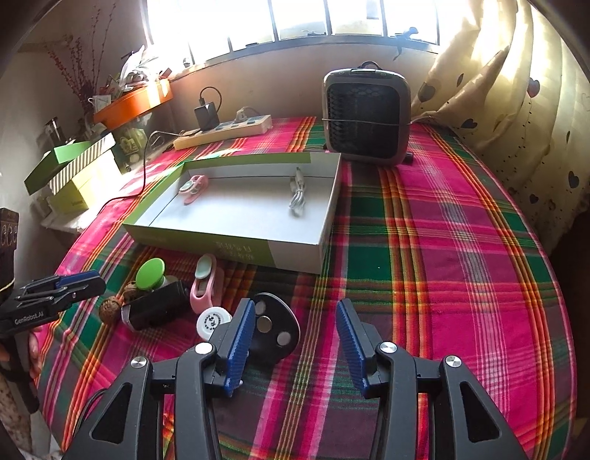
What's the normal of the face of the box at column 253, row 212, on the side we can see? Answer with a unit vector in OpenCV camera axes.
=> x=-0.14, y=-0.70, z=-0.70
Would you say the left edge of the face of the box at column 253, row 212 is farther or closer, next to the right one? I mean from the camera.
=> farther
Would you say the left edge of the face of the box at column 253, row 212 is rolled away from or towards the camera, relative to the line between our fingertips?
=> away
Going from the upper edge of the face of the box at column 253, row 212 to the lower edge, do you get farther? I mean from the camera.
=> no
